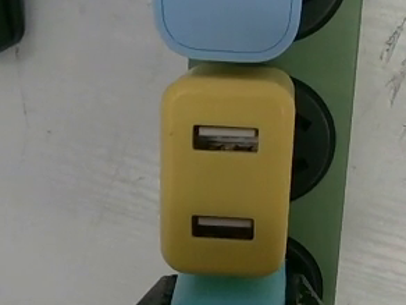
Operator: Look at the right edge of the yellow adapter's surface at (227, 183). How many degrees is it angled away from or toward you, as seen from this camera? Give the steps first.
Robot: Normal (right, down, forward): (-0.10, 0.23, -0.97)
Result: Toward me by 3°.
